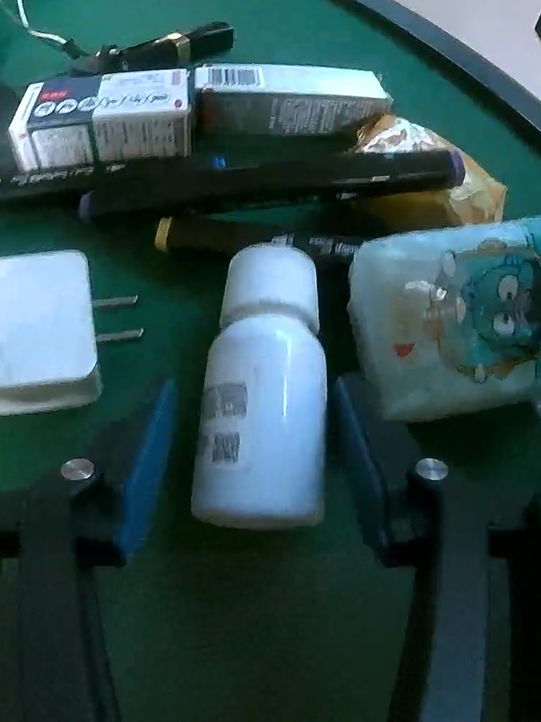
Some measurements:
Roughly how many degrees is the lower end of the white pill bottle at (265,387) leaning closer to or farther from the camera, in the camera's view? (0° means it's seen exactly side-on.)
closer to the camera by 24°
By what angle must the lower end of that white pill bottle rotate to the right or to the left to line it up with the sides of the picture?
turn it to the right by 7°
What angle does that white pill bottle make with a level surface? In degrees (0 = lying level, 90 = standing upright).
1°
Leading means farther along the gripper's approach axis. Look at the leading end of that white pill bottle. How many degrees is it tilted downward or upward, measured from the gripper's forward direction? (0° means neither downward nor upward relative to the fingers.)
upward by 39°
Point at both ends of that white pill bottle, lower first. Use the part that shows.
(247,528) and (281,245)
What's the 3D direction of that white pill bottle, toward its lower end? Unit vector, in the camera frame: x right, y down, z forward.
(-0.10, 0.90, -0.42)
